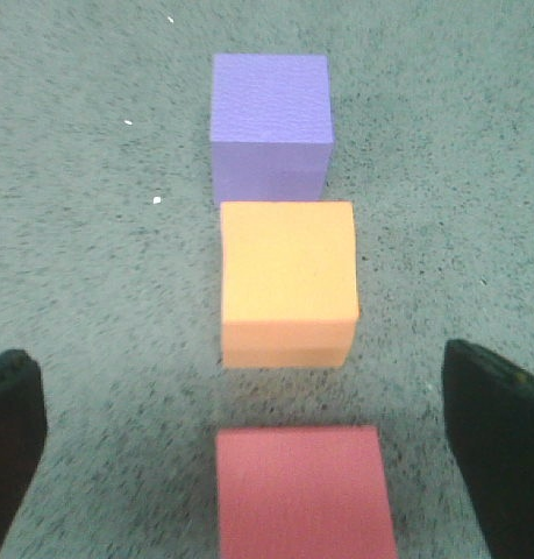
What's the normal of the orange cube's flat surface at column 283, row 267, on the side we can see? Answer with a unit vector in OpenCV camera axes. [0.04, -0.44, -0.90]
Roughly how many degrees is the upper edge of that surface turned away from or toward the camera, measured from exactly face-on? away from the camera by 28 deg
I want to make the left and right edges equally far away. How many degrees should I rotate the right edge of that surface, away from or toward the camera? turn it toward the camera by 4 deg
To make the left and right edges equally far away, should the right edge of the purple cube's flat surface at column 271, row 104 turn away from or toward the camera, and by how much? turn it toward the camera by 4 deg
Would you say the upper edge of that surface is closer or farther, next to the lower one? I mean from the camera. farther
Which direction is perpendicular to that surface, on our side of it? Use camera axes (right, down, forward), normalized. [0.05, -0.43, -0.90]
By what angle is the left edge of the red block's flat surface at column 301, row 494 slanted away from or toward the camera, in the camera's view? toward the camera by 6 deg
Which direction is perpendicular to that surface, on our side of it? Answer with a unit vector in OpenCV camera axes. [0.04, -0.44, -0.89]
